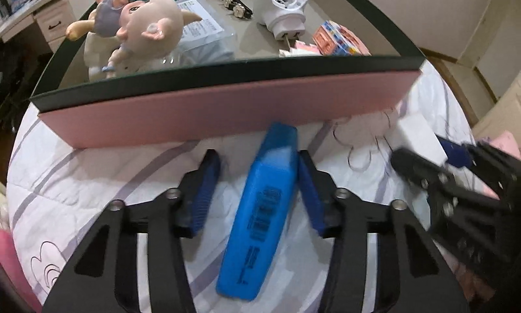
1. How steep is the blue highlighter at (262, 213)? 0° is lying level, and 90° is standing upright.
0°.
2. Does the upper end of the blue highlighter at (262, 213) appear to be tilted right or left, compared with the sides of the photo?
Right.
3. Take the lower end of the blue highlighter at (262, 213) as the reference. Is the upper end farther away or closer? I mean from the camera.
Farther away.
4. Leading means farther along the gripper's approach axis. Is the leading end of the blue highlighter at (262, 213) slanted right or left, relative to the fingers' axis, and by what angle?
20° right.
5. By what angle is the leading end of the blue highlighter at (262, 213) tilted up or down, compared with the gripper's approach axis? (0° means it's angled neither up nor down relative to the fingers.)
37° up.
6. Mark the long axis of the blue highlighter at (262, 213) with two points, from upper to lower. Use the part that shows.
(285, 124) and (234, 298)
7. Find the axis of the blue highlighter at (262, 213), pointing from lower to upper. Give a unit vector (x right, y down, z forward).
(0.26, -0.89, 0.38)
